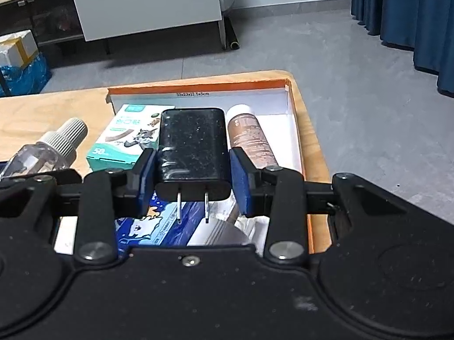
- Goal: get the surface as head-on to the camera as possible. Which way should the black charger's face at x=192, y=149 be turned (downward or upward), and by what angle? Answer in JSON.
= {"turn": "down", "degrees": 38}
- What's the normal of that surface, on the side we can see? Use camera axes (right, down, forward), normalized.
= (0.05, -0.57, -0.82)
